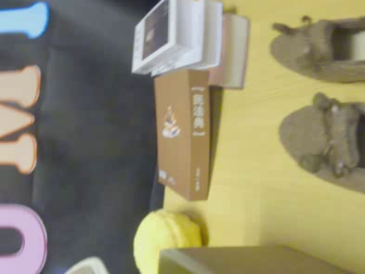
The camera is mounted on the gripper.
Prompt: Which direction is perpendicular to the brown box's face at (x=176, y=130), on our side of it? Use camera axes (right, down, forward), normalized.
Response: (-0.92, 0.01, -0.39)

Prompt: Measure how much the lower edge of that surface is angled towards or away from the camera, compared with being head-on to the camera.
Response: away by 1 deg

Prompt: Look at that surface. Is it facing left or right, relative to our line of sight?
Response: left

